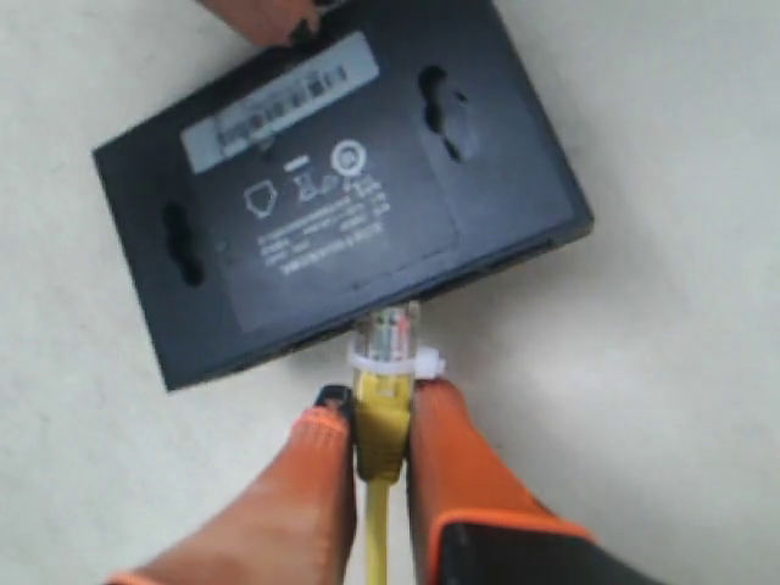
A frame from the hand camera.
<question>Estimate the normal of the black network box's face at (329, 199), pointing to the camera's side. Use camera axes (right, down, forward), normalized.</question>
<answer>x=-0.29, y=0.07, z=-0.95</answer>
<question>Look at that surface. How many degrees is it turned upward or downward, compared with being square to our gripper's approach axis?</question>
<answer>upward by 18°</answer>
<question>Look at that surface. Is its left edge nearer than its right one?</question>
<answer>no</answer>
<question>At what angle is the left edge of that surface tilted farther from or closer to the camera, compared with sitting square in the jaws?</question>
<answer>farther from the camera by 18°</answer>
